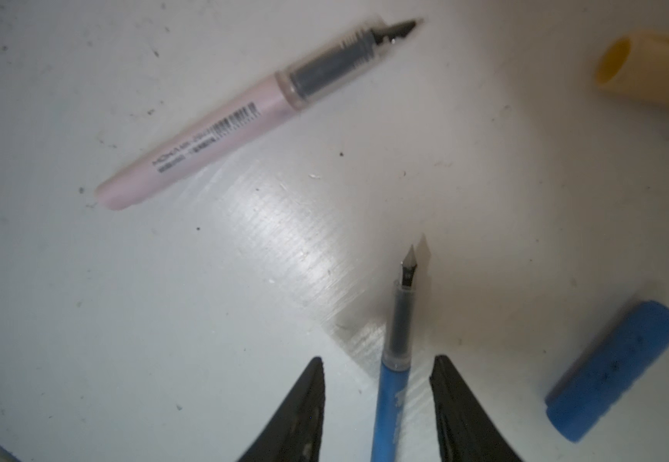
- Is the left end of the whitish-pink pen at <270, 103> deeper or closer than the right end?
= deeper
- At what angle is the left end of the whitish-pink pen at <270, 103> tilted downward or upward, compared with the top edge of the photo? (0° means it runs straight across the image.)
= downward by 31 degrees
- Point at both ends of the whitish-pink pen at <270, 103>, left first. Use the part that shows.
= <101, 205> and <415, 15>
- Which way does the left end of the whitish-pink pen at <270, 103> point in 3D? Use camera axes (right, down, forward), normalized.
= x=-0.86, y=0.43, z=0.27
